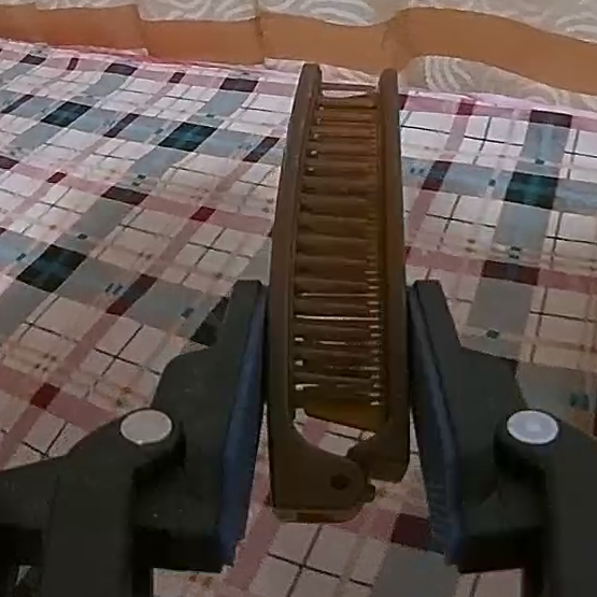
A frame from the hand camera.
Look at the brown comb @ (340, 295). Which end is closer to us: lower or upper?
The lower end
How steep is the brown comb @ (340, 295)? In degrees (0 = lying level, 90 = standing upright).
18°
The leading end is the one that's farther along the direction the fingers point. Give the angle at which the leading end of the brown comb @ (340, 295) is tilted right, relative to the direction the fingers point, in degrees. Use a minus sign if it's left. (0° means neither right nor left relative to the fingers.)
2
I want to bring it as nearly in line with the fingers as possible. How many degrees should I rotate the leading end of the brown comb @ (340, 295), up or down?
Turn it down by 34°
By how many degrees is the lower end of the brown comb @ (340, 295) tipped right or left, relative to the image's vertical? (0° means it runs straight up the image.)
Left by 2°
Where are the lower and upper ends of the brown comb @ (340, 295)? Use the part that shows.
(333, 521) and (347, 66)
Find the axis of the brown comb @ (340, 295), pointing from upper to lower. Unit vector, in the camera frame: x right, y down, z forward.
(-0.06, 0.89, -0.45)
